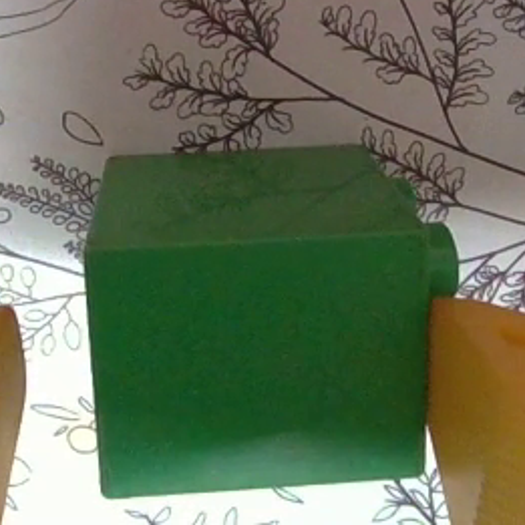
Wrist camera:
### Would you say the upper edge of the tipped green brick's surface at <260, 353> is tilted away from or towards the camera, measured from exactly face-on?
towards

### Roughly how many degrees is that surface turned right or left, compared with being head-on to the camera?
right by 7°

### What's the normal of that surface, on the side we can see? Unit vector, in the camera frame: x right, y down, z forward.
[0.11, 0.40, -0.91]

